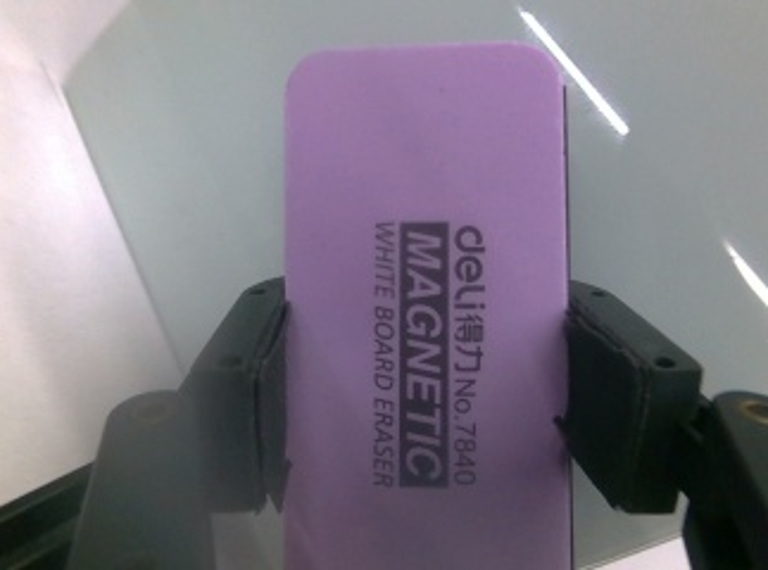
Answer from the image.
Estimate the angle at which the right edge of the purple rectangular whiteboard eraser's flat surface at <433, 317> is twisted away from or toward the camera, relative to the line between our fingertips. 4° toward the camera
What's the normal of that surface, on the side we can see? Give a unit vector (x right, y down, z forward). (-0.05, -0.05, -1.00)
